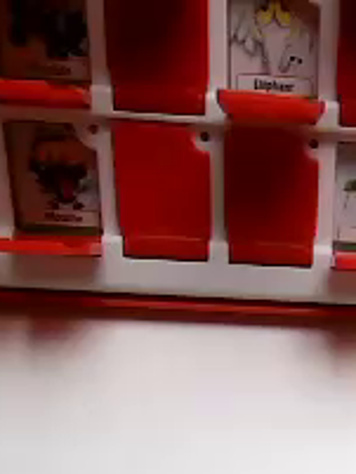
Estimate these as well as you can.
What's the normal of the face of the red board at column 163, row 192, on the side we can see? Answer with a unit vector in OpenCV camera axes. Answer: [-0.11, 0.12, -0.99]
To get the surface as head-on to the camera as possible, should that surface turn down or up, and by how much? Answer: Turn it up by 4°
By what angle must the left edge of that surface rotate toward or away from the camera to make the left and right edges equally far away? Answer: Turn it toward the camera by 7°
